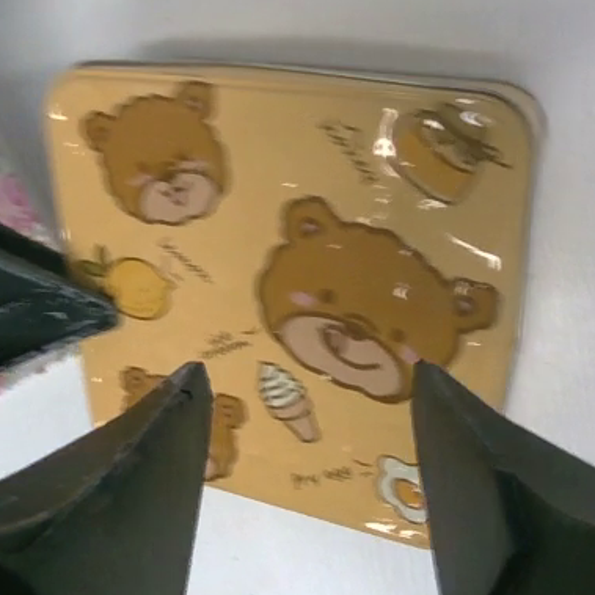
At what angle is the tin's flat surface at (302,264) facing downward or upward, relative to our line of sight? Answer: 22 degrees down.
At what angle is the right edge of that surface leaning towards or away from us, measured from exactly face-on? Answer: 22 degrees towards.
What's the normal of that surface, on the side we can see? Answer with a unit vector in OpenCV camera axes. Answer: x=-0.36, y=0.40, z=-0.85
